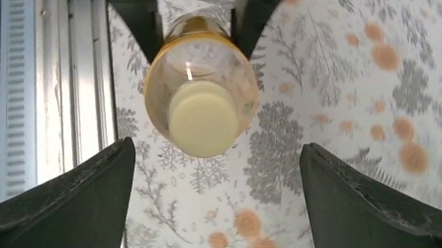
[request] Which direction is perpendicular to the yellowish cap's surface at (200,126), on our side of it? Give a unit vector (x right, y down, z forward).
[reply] [0.06, 0.36, -0.93]
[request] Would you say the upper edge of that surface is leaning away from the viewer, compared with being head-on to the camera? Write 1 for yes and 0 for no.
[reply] 0
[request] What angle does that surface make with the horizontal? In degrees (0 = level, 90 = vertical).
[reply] 38 degrees
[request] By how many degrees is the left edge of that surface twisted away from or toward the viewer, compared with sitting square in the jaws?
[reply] toward by 4 degrees
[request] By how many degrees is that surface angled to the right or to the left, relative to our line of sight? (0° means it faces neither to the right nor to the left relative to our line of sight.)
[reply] right by 1 degree
